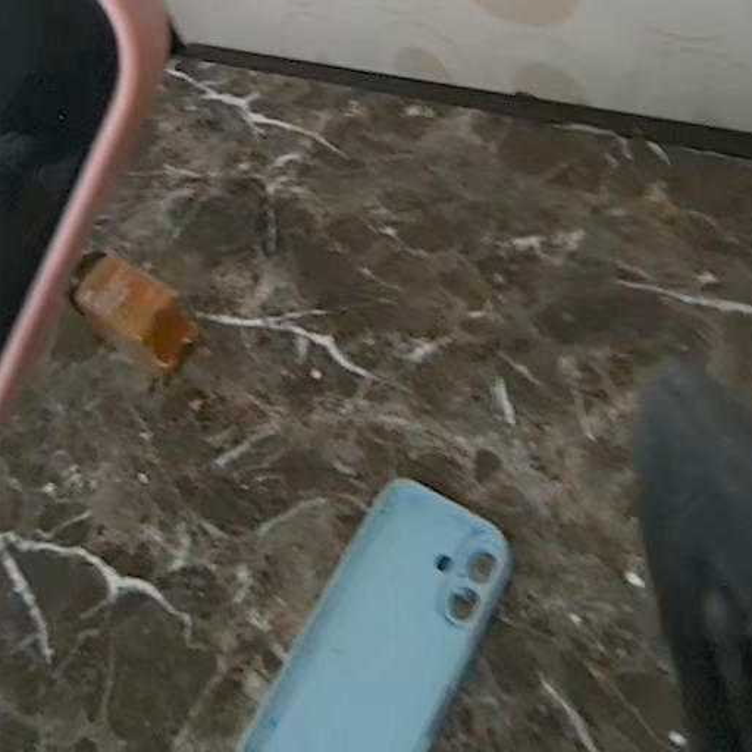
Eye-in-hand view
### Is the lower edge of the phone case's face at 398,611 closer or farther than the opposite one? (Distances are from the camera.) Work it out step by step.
Normal (right, down, forward): [-0.35, -0.58, -0.74]
Result: Closer.

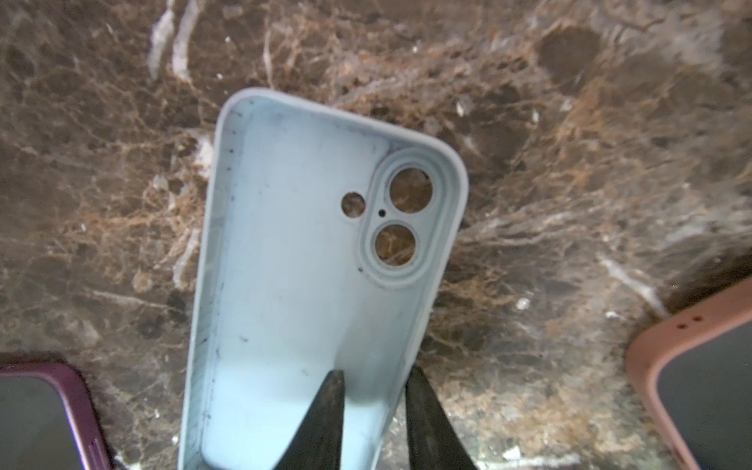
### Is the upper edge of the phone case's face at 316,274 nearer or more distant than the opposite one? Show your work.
Normal (right, down, forward): [-0.07, 0.23, -0.97]
Result: Nearer.

